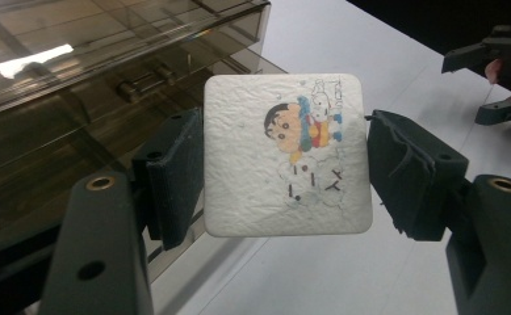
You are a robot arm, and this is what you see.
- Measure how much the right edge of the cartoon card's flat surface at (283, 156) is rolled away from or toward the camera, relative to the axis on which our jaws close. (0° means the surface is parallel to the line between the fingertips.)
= away from the camera by 1 deg
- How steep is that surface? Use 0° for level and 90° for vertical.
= 27 deg
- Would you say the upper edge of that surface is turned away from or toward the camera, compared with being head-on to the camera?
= away from the camera
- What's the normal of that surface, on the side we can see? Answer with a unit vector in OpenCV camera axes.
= [-0.02, -0.21, -0.98]
